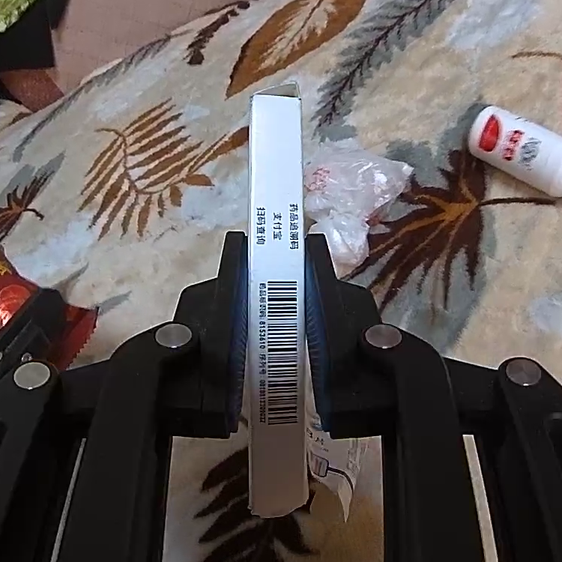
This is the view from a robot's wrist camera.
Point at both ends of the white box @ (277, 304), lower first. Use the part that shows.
(279, 518) and (274, 84)

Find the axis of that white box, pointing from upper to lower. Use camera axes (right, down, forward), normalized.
[0.02, 1.00, -0.06]

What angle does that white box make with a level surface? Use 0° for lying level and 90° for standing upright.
25°

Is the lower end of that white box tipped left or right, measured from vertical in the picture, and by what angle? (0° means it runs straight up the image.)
1° right

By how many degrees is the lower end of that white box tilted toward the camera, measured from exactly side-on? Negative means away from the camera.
1

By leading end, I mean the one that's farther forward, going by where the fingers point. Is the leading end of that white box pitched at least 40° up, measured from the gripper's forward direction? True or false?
true

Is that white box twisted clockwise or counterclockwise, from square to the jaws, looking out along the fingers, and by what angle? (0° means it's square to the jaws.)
1° counterclockwise

